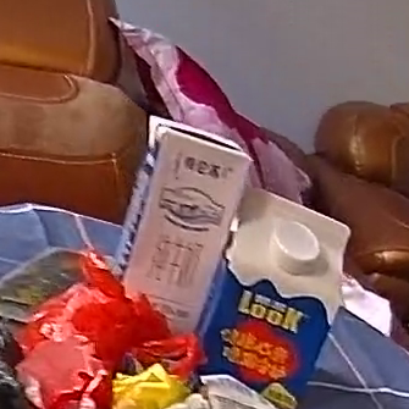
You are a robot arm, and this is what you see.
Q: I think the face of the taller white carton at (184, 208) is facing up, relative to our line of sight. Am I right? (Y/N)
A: N
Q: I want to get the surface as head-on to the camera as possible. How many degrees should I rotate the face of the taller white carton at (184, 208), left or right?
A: Turn it left by 11°
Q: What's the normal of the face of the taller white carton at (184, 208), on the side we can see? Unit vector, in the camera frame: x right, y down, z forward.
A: [0.21, 0.30, -0.93]
